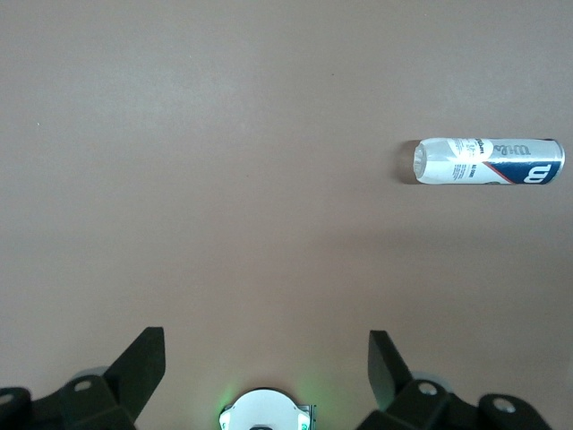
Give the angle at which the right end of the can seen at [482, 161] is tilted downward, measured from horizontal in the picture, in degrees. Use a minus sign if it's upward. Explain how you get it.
Ends: right [563, 161]; left [413, 161]
Result: 0

